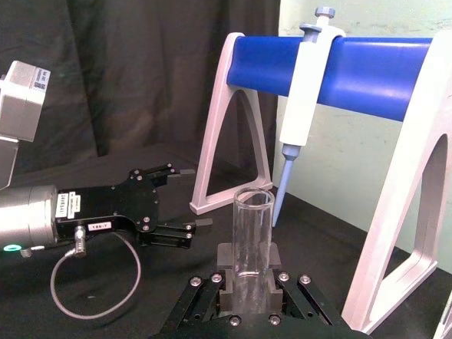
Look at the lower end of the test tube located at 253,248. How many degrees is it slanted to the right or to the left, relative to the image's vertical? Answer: to the left by 7°
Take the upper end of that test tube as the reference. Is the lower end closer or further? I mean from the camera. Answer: further
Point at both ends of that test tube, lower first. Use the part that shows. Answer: 245,315 and 260,188
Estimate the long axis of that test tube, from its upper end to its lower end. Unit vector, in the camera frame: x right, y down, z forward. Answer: (-0.08, 0.95, 0.30)
